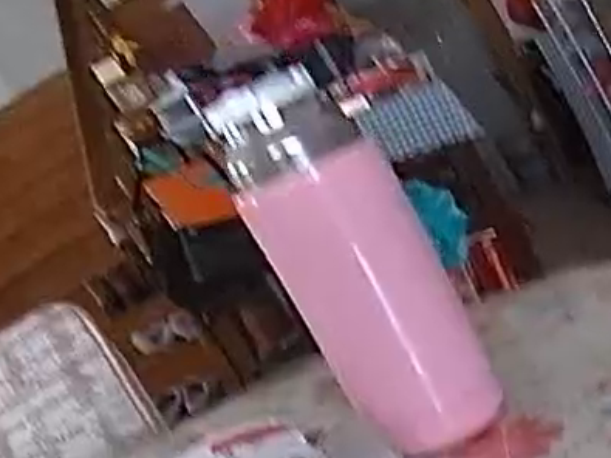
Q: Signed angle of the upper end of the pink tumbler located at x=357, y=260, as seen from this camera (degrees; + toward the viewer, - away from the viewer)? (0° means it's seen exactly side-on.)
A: 8
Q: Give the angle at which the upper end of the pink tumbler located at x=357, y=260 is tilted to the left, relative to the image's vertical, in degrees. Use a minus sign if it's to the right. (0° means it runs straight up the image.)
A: 29
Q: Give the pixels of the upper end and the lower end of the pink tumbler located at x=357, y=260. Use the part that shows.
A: x=252, y=83 and x=451, y=446
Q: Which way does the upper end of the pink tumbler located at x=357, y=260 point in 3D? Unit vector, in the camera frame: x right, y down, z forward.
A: [-0.46, -0.89, -0.08]
